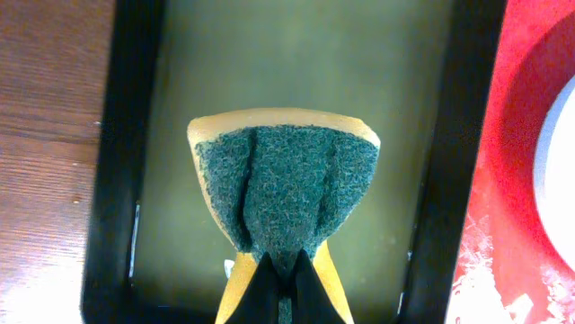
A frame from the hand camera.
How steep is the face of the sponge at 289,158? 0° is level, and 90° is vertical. 8 degrees
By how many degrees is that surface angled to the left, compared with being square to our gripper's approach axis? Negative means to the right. -8
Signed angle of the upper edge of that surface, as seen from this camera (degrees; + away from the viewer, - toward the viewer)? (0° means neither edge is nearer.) -6
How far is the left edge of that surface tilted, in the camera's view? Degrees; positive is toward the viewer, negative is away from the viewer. 8
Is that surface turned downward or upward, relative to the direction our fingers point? upward
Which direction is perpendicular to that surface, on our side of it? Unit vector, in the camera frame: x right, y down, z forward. [0.13, 0.12, -0.98]
